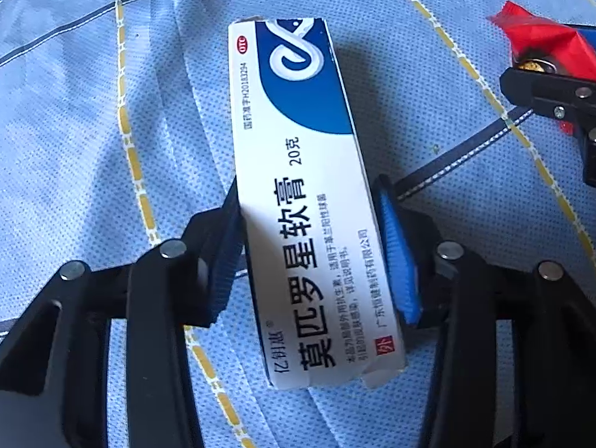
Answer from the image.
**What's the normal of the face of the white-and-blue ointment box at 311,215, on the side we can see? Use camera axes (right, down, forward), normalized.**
(0.02, -0.19, -0.98)

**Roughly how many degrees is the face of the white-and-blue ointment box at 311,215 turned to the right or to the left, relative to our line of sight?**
right by 3 degrees

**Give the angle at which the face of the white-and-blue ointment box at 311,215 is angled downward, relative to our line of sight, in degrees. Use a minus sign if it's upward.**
-13

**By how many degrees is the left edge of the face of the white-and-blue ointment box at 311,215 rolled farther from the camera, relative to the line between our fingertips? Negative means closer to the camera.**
-2

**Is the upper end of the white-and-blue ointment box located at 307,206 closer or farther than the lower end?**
farther

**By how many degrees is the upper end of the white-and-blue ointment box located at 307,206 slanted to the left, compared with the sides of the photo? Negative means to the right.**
9

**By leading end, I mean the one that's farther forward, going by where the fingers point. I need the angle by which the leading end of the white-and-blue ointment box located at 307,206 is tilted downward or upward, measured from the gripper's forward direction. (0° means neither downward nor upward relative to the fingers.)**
up by 43 degrees

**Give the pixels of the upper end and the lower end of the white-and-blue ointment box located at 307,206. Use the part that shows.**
278,14 and 341,394

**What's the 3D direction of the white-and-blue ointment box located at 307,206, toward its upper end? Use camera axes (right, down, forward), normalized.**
(-0.14, -0.97, 0.19)

